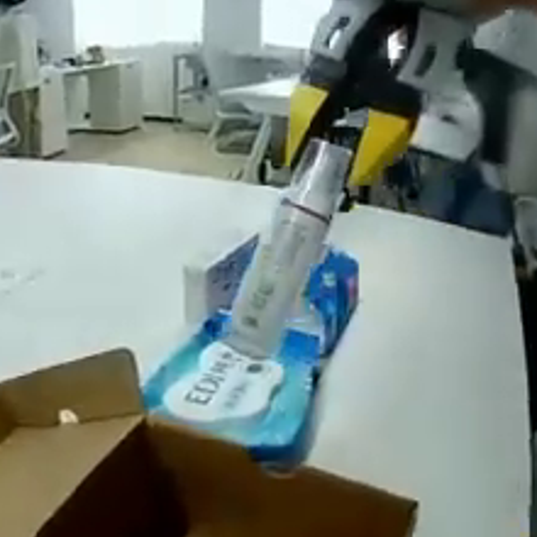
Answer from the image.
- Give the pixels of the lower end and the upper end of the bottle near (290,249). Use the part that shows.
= (245,354) and (333,143)
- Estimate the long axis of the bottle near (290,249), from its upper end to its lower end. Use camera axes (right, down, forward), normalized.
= x=-0.39, y=0.92, z=-0.01
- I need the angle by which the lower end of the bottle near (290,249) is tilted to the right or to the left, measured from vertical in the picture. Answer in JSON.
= {"direction": "left", "degrees": 23}
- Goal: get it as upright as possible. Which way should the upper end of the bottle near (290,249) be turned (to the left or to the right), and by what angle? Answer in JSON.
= {"turn": "left", "degrees": 20}
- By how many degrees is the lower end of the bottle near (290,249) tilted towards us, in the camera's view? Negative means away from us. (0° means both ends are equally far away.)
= 4
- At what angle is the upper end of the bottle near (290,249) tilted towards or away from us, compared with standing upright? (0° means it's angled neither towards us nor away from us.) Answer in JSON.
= {"direction": "away", "degrees": 27}
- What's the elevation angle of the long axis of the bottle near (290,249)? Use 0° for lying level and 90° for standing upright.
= 58 deg
